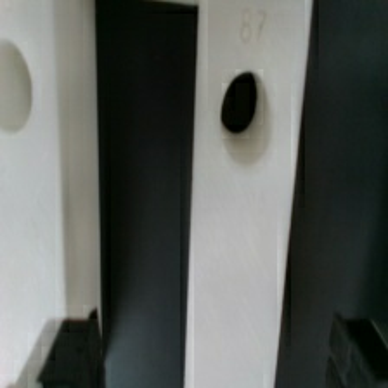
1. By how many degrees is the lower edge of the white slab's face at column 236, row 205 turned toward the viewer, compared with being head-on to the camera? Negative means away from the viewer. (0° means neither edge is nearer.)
-18
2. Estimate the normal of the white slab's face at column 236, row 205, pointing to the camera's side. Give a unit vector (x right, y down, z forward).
(-0.05, 0.28, -0.96)
